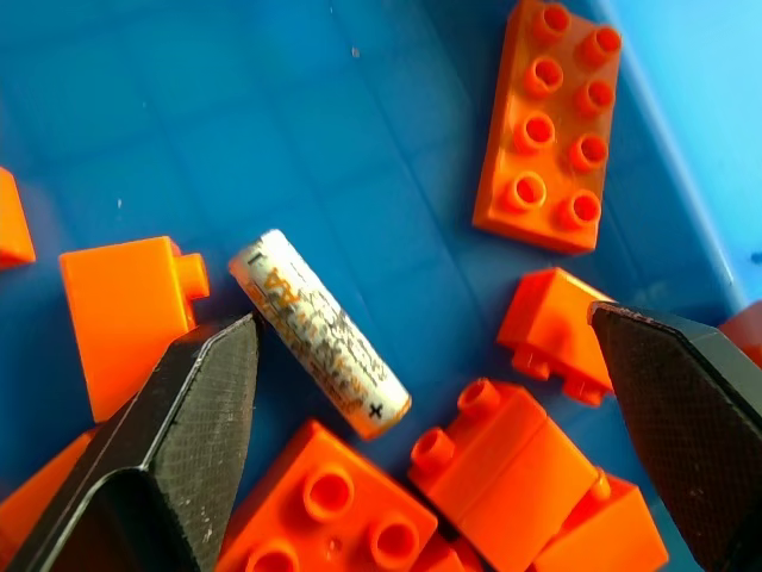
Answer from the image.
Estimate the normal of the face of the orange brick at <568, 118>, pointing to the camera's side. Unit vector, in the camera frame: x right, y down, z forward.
x=0.18, y=-0.10, z=-0.98
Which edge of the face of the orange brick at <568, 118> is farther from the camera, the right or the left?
right
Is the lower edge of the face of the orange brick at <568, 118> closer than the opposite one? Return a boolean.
true
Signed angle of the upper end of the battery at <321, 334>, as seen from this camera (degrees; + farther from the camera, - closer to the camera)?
-3
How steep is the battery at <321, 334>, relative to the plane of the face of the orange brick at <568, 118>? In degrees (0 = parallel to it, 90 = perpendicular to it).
1 deg
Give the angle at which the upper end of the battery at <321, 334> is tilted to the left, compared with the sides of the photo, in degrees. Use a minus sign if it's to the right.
37
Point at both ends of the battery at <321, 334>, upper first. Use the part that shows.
<251, 243> and <392, 426>
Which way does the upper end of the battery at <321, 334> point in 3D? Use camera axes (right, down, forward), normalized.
x=-0.60, y=-0.80, z=-0.05
